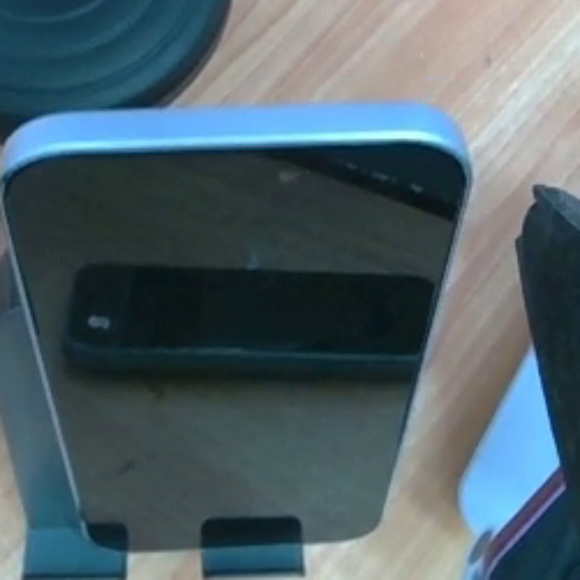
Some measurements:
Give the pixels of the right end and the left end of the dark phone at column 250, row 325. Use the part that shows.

column 434, row 329 and column 67, row 319

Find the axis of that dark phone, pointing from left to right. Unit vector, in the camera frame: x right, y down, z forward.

(0.98, 0.03, 0.18)

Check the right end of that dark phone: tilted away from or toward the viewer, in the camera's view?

Away.

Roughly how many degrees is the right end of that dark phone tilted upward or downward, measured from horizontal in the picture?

Down by 2 degrees.

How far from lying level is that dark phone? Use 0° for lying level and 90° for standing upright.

2 degrees.

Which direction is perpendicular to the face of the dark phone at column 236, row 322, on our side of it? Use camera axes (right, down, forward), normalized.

(0.08, 0.83, -0.56)

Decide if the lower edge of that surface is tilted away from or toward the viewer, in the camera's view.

Away.

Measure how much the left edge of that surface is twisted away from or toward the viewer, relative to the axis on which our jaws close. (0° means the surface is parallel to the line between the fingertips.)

Toward by 3 degrees.

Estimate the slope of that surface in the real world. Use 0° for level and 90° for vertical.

63 degrees.

